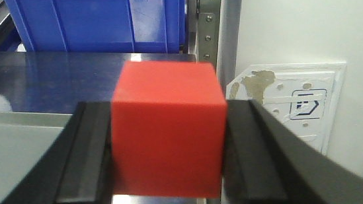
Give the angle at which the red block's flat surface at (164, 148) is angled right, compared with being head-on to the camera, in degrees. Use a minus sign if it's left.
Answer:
4
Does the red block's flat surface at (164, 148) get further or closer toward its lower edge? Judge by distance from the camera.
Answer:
further
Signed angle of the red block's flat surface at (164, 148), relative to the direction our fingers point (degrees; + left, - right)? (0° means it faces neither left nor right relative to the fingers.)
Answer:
-3
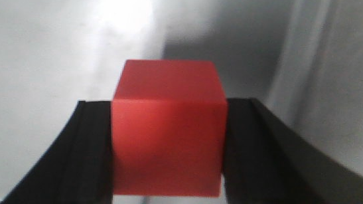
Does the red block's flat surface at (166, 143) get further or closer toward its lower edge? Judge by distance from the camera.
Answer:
further
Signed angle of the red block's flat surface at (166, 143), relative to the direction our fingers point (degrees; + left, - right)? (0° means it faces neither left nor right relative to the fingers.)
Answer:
0
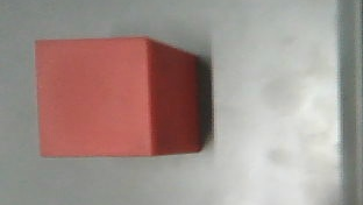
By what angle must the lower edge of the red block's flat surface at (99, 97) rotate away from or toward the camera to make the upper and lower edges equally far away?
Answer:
turn it away from the camera by 5°
